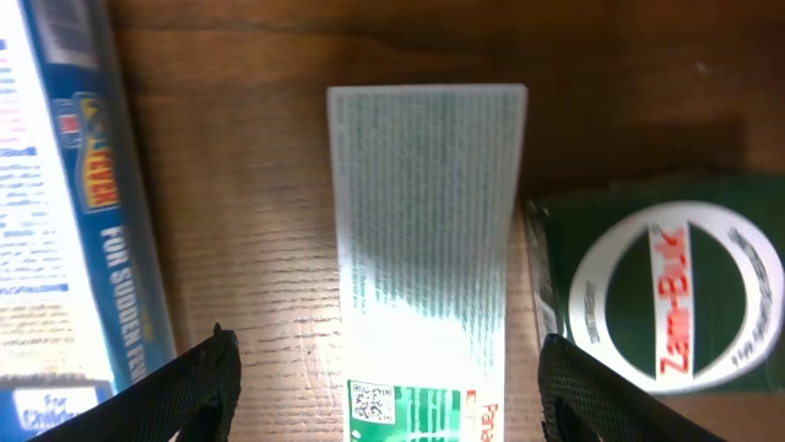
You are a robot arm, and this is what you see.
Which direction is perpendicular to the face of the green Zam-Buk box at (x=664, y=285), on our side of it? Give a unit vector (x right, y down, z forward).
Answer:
[-0.08, 0.19, -0.98]
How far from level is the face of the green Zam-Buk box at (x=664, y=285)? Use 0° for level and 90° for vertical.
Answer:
2 degrees
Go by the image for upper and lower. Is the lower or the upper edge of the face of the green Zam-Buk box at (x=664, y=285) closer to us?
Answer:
upper
